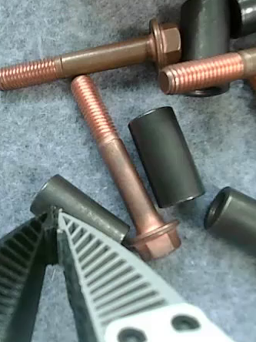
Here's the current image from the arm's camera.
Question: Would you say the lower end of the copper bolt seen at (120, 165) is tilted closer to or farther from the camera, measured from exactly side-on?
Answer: Closer to the camera.

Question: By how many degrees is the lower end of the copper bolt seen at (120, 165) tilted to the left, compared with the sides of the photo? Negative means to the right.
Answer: -26

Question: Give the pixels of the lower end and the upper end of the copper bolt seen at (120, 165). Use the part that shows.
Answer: (164, 256) and (76, 77)

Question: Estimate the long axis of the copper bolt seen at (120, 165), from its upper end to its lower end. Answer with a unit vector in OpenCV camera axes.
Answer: x=0.43, y=0.89, z=-0.17

